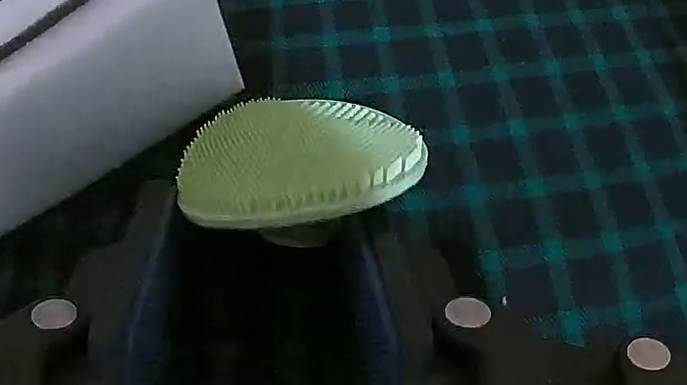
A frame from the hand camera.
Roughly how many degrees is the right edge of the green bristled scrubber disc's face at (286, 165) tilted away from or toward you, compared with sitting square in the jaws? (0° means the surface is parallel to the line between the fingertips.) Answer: 11 deg toward
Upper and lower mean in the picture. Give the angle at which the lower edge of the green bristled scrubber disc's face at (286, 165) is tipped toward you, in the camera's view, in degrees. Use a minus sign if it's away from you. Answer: 50
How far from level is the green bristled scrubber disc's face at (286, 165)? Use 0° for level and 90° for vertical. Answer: 21 deg
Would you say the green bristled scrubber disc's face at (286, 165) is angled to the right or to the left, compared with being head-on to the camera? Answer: Left
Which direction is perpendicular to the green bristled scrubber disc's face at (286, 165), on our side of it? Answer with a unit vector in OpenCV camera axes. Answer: (-0.11, -0.73, -0.67)
